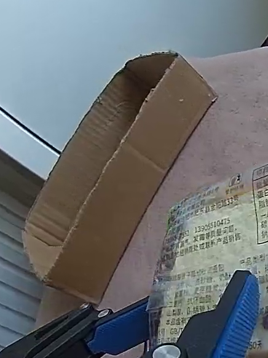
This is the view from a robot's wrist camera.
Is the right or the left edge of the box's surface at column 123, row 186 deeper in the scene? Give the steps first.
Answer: Normal (right, down, forward): x=0.45, y=0.22, z=-0.86
Result: right
